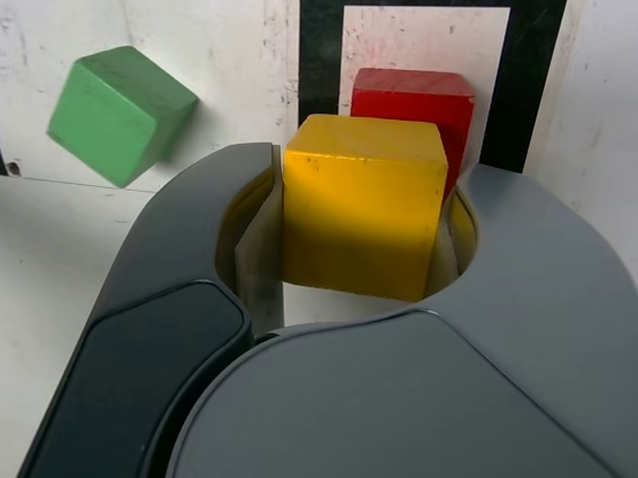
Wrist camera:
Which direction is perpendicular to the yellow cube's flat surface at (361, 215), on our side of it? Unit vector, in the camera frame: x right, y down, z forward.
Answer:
[-0.16, 0.41, -0.90]
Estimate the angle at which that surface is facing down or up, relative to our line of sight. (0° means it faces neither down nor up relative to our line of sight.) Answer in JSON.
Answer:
{"direction": "down", "degrees": 21}
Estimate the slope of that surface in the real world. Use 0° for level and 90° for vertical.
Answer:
6 degrees
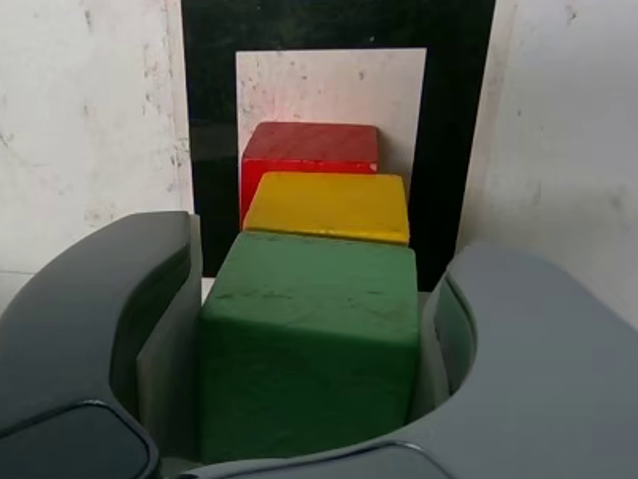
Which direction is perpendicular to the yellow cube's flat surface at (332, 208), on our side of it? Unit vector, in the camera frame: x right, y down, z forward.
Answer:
[0.05, -0.92, -0.40]
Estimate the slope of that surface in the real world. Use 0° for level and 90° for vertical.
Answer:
88 degrees
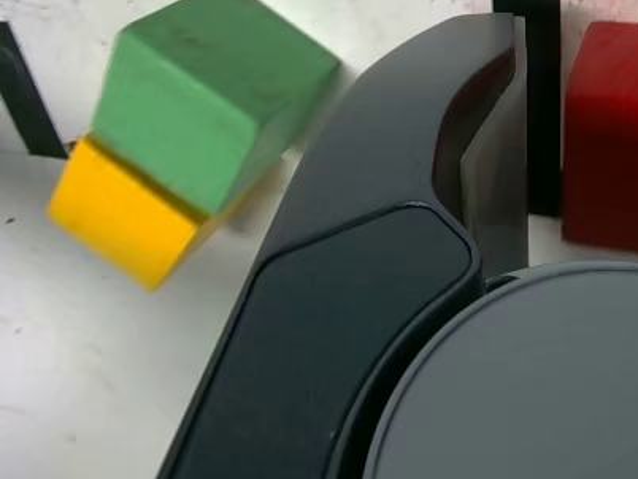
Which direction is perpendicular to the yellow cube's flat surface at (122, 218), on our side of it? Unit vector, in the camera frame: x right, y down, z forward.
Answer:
[-0.44, 0.63, -0.64]
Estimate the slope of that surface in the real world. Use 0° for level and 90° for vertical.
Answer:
1 degree
